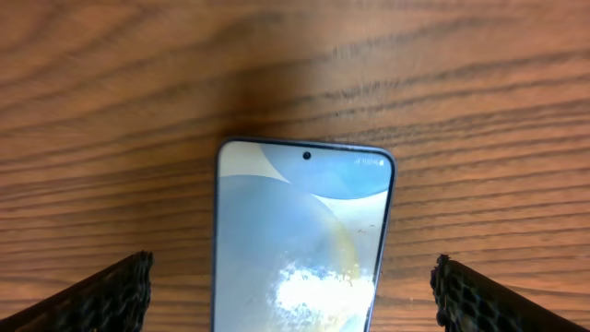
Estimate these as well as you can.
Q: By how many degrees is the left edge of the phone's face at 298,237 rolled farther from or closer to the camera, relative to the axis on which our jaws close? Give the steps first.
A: Normal (right, down, forward): (-0.03, 0.21, -0.98)
Line between the fingertips: (1.00, 0.01, 0.00)
Result: Farther by 1 degree
